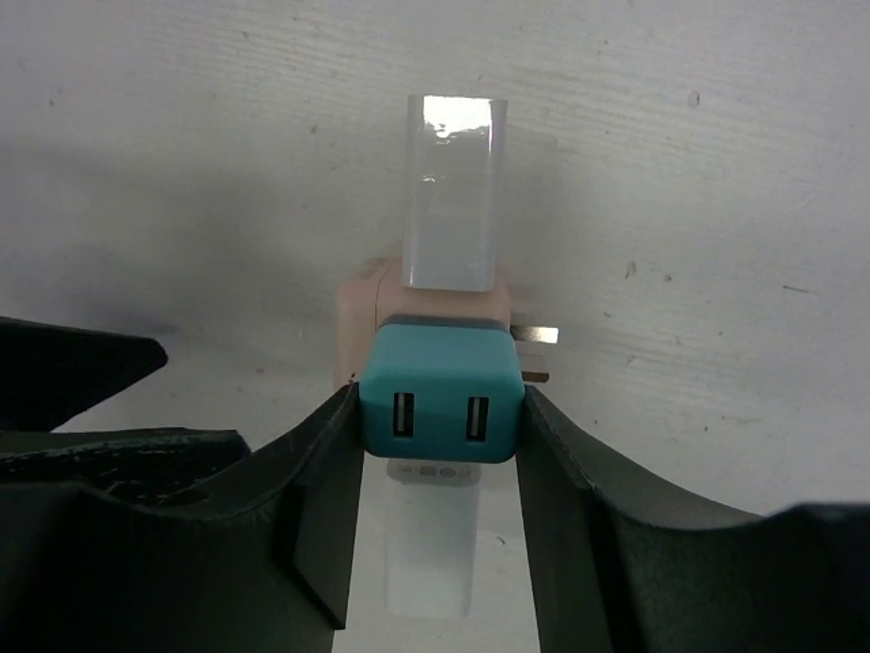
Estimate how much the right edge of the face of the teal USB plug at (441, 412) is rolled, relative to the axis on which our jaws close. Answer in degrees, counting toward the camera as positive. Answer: 1
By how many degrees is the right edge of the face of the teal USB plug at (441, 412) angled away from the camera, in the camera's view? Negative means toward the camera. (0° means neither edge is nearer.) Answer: -2
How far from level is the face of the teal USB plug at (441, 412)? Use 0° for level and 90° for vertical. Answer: 7°
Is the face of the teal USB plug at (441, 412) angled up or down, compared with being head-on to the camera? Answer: down
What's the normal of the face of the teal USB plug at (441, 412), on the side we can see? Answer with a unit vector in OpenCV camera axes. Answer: (-0.04, 0.29, -0.96)
